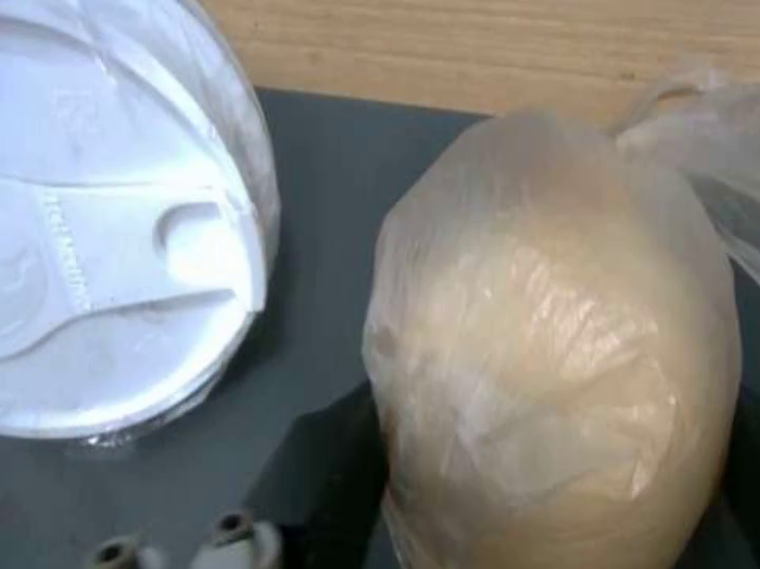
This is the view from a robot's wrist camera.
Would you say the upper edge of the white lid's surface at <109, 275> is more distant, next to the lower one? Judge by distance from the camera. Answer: no
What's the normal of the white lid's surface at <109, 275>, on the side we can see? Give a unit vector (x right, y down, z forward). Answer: (0.26, 0.51, -0.82)
